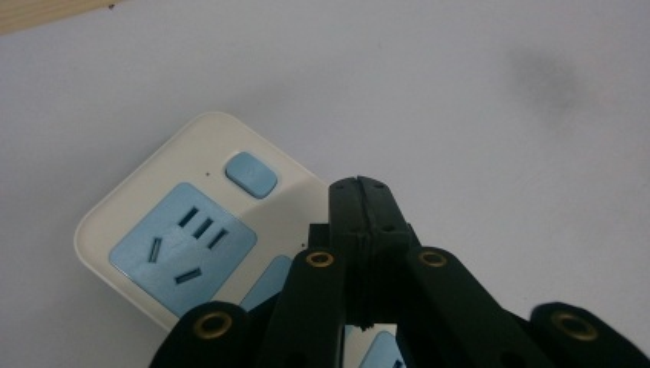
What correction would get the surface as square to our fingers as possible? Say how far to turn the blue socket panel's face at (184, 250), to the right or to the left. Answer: Turn it left by 15 degrees
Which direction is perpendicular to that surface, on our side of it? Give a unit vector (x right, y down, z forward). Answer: [0.20, -0.37, -0.91]
